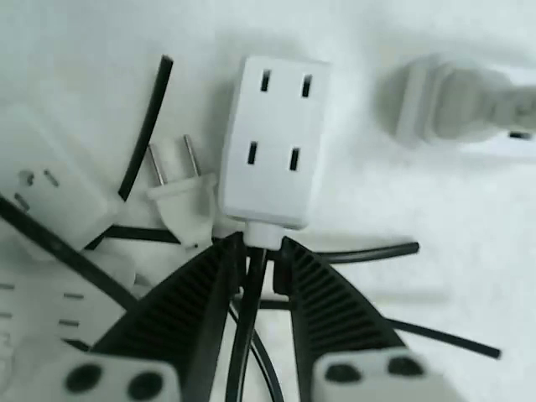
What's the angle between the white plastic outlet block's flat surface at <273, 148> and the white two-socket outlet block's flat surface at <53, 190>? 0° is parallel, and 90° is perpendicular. 10°
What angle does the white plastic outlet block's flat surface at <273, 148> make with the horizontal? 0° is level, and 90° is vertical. 12°
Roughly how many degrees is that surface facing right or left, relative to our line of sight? 4° left
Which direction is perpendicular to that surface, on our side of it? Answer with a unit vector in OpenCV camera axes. [-0.08, 0.05, -1.00]
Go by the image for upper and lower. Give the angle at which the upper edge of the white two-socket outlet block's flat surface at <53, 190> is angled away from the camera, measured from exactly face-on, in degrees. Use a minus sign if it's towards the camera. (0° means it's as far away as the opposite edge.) 1
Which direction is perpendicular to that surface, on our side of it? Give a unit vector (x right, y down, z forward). [0.09, 0.01, -1.00]
